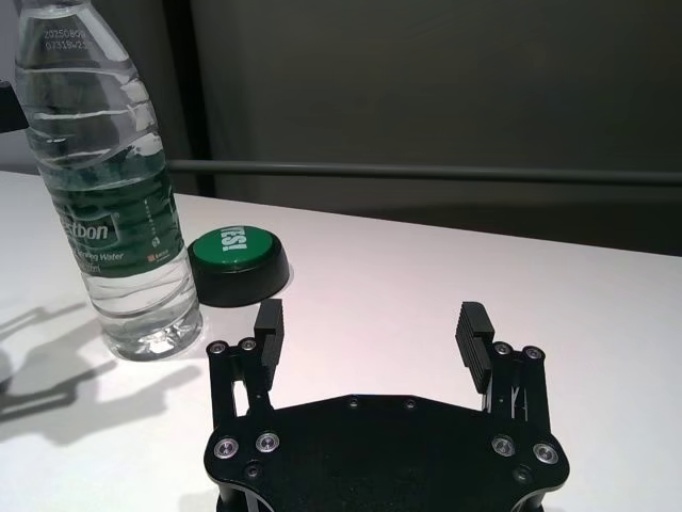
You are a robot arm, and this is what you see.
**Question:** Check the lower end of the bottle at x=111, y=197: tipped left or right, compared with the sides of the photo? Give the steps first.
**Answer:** Ends: lower x=165, y=356; upper x=43, y=0
Result: right

